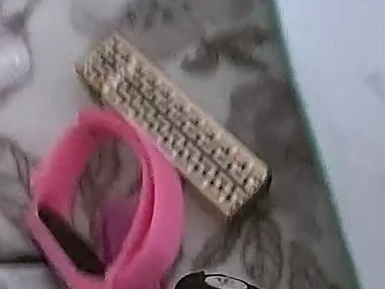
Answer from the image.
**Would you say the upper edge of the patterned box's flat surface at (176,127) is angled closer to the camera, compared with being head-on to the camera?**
No.

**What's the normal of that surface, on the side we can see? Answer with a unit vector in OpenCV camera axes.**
[-0.07, -0.38, -0.92]

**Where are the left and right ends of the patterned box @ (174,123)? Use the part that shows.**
(93,45) and (256,201)

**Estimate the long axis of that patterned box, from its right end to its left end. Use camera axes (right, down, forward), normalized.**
[-0.68, -0.65, 0.33]

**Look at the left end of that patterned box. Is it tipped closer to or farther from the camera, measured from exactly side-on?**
Farther.

